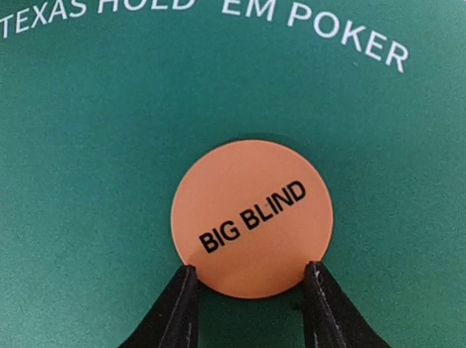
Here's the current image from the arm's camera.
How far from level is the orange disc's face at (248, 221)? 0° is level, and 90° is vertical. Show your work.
Normal (right, down, forward): [-0.01, -0.08, -1.00]
Up: [0.00, -0.08, -1.00]
Result: 1°
